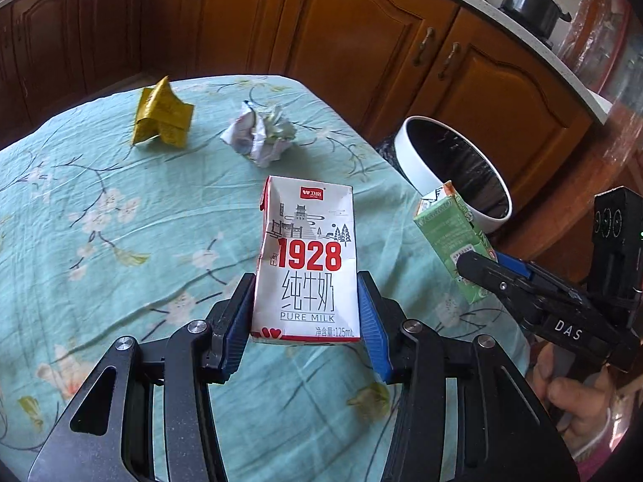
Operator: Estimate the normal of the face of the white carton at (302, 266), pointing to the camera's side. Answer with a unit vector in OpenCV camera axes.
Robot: (0.21, -0.45, -0.87)
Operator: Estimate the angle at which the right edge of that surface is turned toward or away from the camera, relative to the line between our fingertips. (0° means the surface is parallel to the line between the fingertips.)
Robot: 8 deg away from the camera.
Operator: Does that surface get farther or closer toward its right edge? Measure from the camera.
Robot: Farther.
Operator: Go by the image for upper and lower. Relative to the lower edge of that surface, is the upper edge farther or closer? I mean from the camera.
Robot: Farther.
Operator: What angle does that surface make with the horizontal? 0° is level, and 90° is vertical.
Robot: 7 deg.
